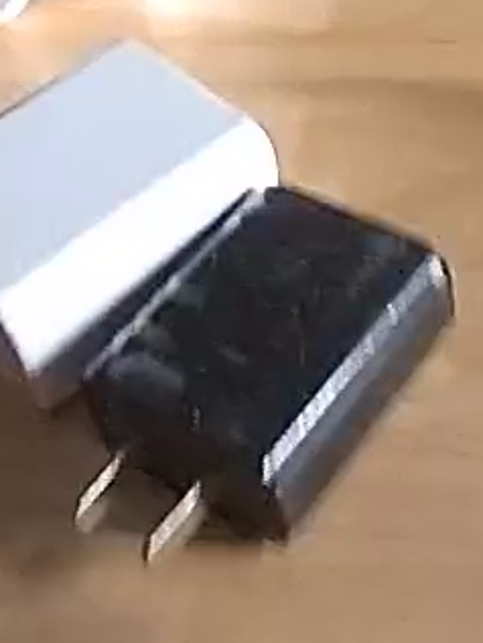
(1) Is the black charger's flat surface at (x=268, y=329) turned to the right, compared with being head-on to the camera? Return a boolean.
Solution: false
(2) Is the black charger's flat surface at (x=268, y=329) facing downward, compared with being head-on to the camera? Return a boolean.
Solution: false
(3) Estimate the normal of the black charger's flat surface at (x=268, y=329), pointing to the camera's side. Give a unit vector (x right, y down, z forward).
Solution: x=-0.14, y=-0.63, z=-0.77
